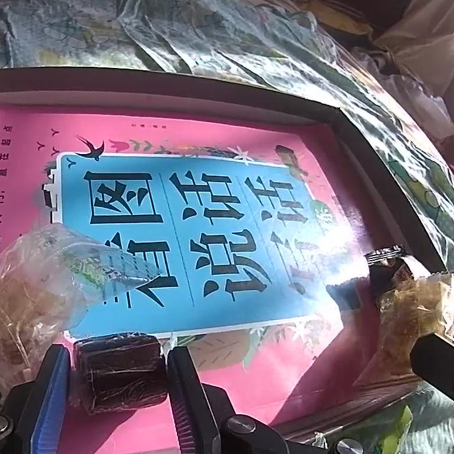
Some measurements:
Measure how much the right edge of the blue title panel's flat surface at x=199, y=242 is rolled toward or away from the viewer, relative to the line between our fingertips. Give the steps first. Normal (right, down, forward): [0.36, -0.61, -0.70]
Line between the fingertips: [0.95, 0.02, 0.30]
Result: 7° away from the viewer
